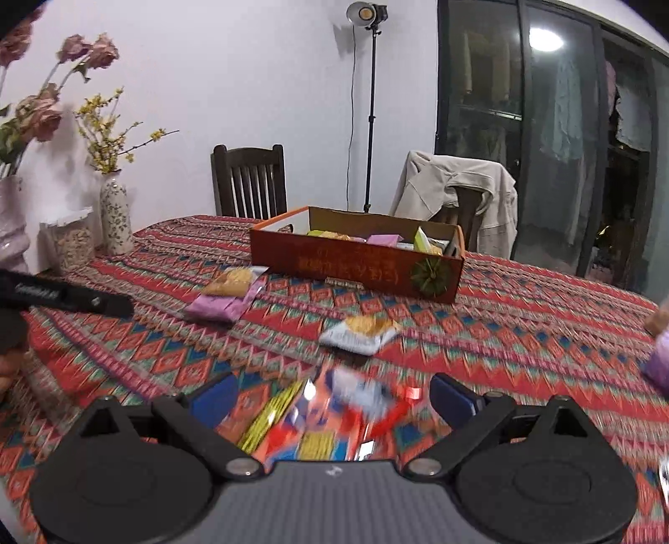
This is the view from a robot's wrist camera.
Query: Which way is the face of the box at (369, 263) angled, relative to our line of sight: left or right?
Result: left
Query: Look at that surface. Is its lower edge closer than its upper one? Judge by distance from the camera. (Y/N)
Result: N
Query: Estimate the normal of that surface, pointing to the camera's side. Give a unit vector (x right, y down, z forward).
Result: (-0.34, 0.38, -0.86)
